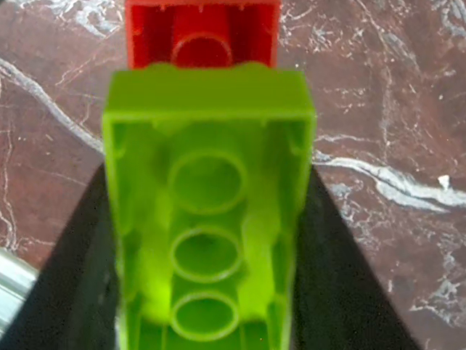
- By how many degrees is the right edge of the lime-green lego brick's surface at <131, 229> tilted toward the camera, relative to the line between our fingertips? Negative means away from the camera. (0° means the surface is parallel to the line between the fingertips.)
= 0
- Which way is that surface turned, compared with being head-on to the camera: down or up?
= Down.
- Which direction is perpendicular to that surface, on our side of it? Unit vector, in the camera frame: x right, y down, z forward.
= x=0.03, y=0.74, z=-0.68
